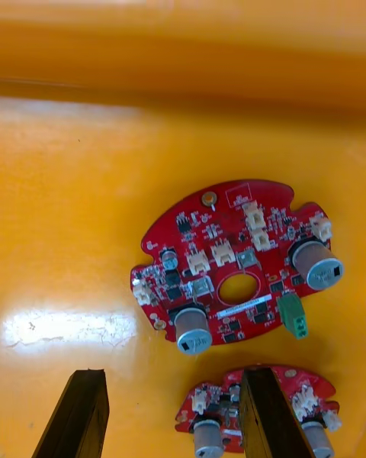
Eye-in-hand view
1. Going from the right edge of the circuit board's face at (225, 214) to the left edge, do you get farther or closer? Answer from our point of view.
Closer
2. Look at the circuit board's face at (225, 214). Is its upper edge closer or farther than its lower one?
Closer
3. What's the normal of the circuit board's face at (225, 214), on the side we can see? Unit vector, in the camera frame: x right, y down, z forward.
x=0.11, y=0.46, z=-0.88
